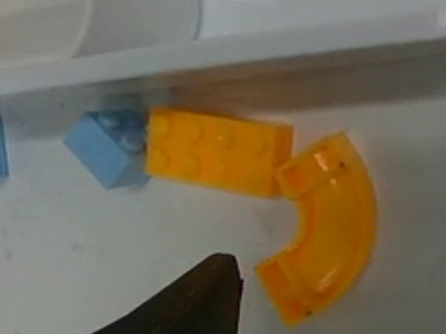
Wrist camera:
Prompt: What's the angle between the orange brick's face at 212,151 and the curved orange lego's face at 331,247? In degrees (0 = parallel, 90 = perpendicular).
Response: 4°

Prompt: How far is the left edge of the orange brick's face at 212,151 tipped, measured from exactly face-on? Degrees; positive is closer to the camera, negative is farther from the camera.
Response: -29

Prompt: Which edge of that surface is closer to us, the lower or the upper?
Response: the upper edge

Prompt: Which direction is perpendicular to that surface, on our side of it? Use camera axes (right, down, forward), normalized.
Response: [-0.46, 0.20, -0.86]

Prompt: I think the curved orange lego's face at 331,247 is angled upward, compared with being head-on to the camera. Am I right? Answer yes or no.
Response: no

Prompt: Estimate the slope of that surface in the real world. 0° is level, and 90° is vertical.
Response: 4°

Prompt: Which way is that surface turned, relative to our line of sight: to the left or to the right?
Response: to the left

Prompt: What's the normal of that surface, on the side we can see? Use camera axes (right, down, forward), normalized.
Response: [-0.41, 0.16, -0.90]

